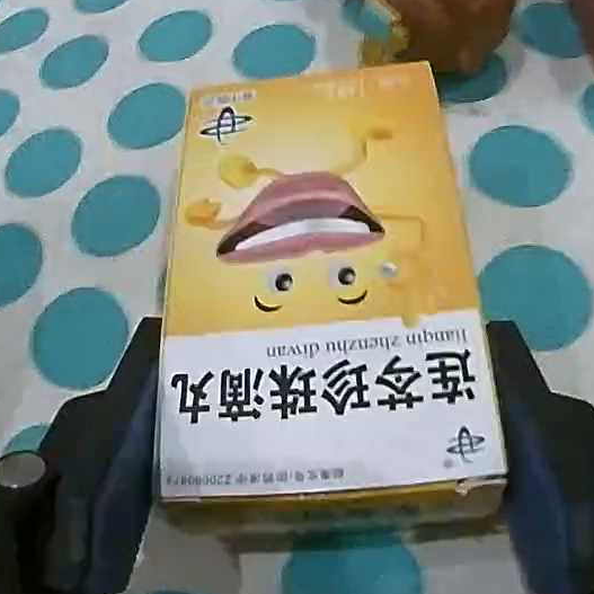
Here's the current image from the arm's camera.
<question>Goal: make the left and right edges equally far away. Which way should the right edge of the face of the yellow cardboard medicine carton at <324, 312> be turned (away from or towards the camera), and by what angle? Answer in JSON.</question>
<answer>{"turn": "away", "degrees": 7}</answer>
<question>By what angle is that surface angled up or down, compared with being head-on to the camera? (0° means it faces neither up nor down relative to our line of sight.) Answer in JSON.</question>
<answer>{"direction": "up", "degrees": 27}</answer>
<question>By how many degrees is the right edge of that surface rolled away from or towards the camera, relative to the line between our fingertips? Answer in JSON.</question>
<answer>{"direction": "towards", "degrees": 7}</answer>
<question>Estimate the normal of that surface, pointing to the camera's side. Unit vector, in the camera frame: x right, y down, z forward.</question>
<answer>x=-0.15, y=-0.47, z=-0.87</answer>
